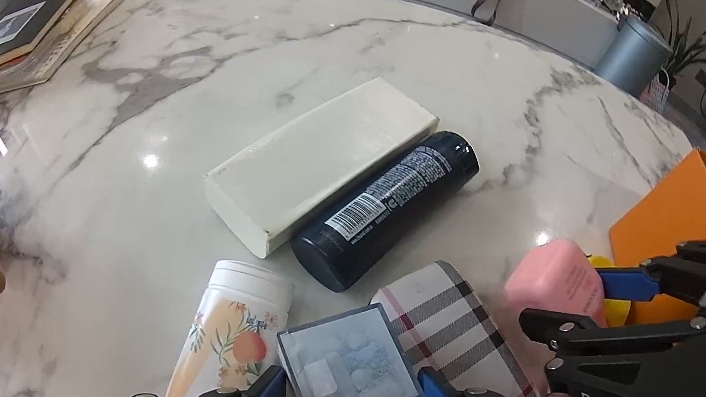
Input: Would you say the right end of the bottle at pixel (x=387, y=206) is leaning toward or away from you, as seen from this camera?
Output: Away from me
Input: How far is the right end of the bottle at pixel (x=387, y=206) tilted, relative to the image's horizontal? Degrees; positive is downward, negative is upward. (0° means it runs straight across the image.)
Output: -40
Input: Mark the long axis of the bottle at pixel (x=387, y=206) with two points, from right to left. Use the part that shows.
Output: (x=466, y=141) and (x=308, y=273)
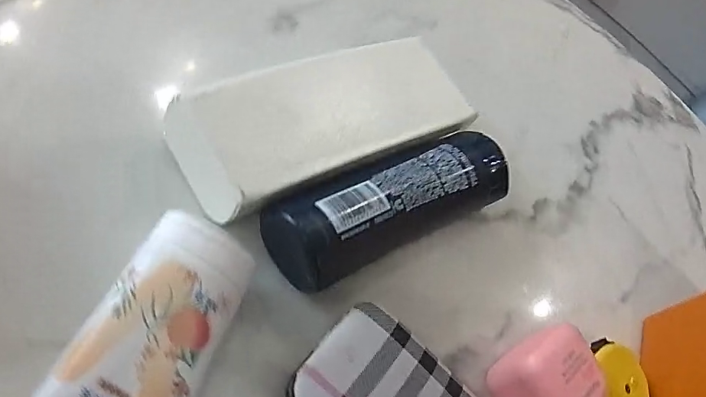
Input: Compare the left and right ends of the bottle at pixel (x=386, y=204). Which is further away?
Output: The right end
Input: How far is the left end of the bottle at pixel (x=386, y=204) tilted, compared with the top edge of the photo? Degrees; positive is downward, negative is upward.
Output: 25
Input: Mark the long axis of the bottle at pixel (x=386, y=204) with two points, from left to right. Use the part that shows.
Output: (x=271, y=259) and (x=502, y=153)
